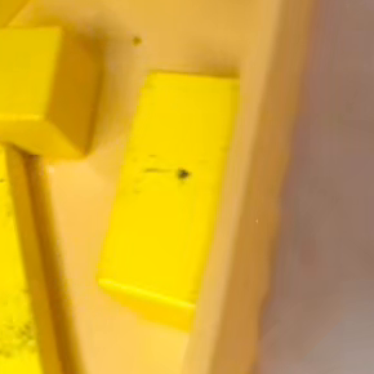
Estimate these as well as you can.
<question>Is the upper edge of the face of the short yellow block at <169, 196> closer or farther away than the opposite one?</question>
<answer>Farther away</answer>
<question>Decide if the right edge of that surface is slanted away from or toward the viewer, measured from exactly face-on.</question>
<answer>Toward the viewer</answer>
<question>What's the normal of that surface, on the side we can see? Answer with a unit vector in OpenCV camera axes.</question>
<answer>x=-0.30, y=-0.35, z=-0.89</answer>
